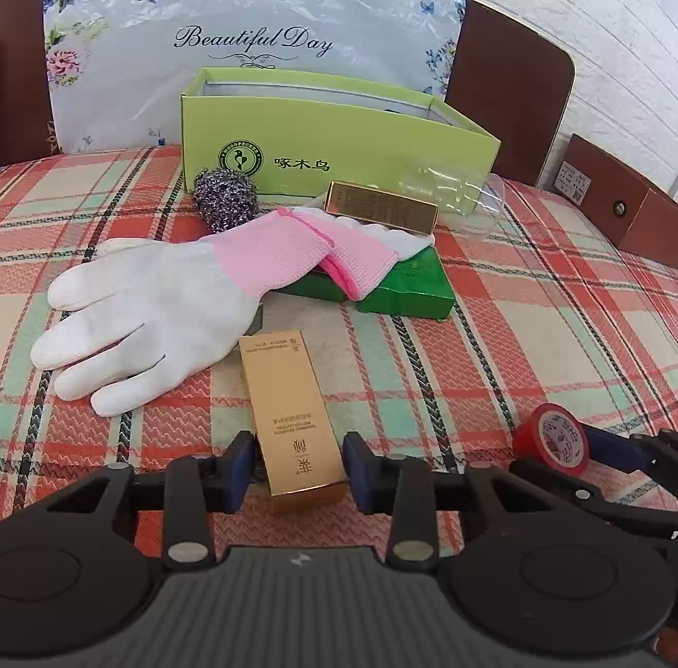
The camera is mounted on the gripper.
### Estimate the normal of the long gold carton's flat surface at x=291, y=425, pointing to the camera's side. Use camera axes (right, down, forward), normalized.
(0.09, -0.64, -0.76)

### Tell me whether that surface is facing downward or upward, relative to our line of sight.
Up

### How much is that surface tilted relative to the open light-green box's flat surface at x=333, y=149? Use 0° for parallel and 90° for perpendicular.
90 deg

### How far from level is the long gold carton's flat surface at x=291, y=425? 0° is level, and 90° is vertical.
7 deg

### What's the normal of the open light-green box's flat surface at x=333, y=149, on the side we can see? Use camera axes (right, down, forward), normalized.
(0.17, 0.76, -0.63)

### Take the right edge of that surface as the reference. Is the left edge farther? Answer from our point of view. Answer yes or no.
No

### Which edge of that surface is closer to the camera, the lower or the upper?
Upper

